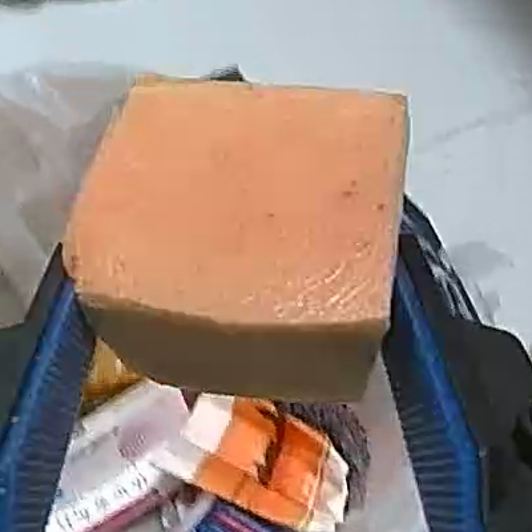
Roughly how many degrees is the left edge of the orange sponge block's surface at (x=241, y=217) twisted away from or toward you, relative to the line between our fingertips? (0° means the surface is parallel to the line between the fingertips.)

away by 6°

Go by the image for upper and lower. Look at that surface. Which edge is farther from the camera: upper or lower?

upper

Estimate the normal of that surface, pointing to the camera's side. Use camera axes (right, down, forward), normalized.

(-0.07, -0.36, -0.93)

